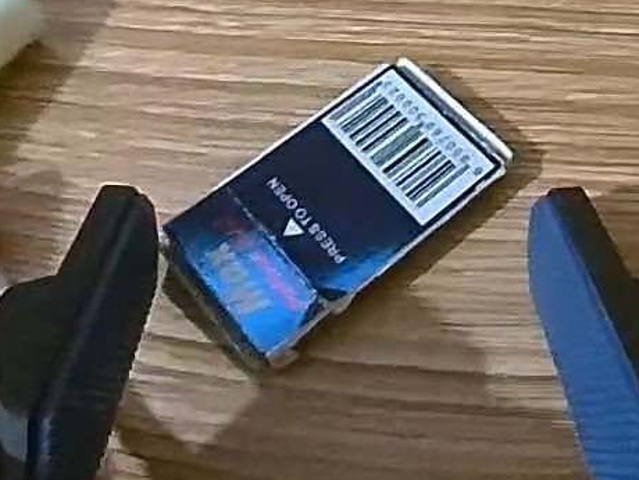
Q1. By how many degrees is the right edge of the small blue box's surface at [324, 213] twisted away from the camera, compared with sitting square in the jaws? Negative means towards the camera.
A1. -4

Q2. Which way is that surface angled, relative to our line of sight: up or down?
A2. up

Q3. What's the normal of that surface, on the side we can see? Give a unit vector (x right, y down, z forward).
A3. x=-0.09, y=-0.36, z=-0.93

